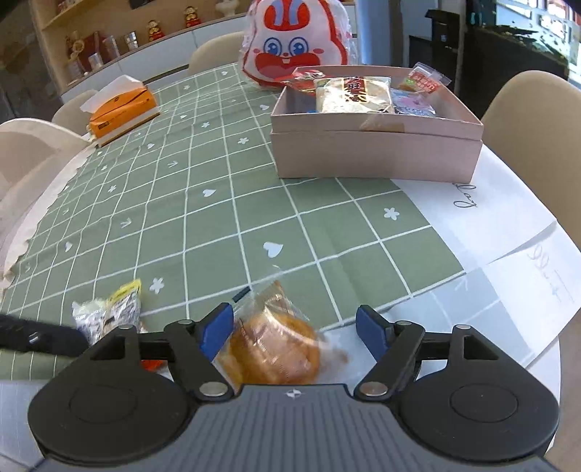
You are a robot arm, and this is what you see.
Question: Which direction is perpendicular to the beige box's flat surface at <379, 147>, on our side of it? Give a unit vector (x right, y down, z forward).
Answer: x=-0.14, y=0.71, z=-0.69

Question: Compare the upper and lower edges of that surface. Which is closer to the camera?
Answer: upper

